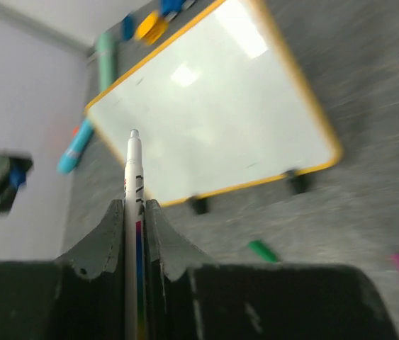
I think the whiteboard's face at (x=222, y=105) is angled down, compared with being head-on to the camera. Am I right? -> yep
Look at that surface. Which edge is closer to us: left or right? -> right
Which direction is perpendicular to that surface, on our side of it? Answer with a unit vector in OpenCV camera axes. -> x=-0.38, y=0.58, z=-0.71
